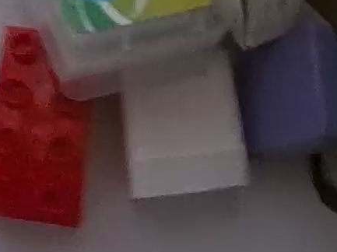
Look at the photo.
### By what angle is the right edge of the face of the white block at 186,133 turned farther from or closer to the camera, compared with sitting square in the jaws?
farther from the camera by 3°

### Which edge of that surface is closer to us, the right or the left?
the left edge

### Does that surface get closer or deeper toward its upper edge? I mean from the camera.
deeper

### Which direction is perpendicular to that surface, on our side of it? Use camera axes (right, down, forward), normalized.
x=0.11, y=-0.20, z=-0.97

